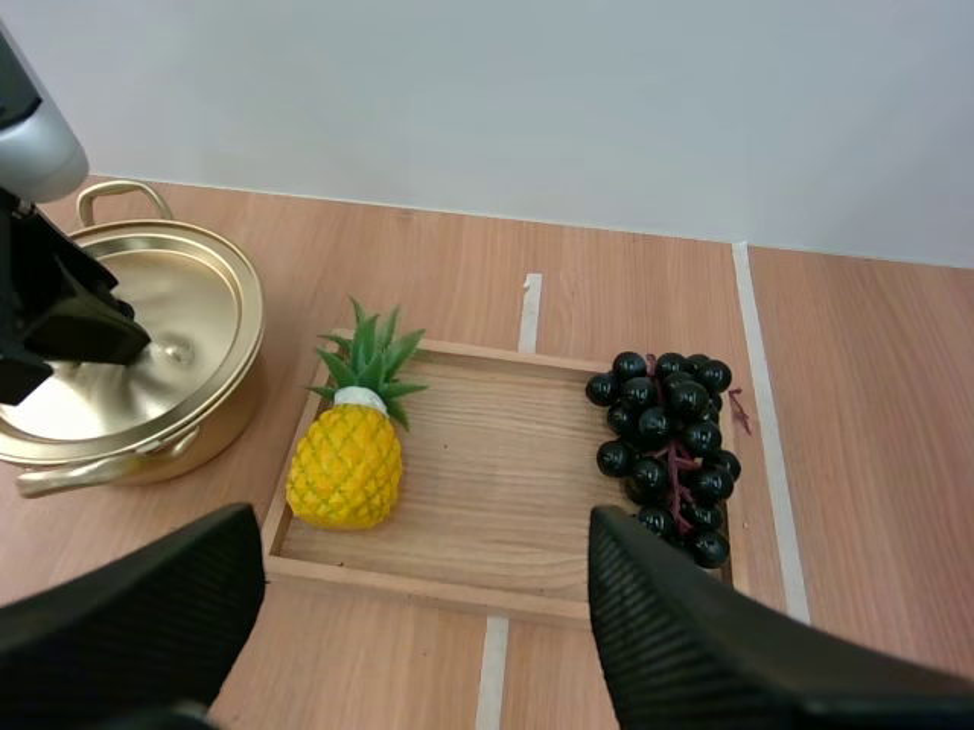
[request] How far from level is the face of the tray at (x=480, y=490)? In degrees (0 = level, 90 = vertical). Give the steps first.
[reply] Normal (right, down, forward): [0.02, -0.55, -0.83]
Up: [0.02, -0.55, -0.83]
Result: 0°
